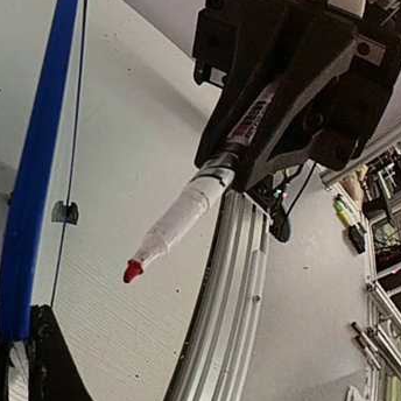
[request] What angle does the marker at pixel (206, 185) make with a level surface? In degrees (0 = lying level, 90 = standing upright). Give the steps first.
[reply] Ends: upper (277, 80); lower (125, 282)
Axis, lower to upper (right, down, forward): [0.52, -0.66, 0.54]
Up: [0.70, -0.41, -0.58]
Result: 19 degrees
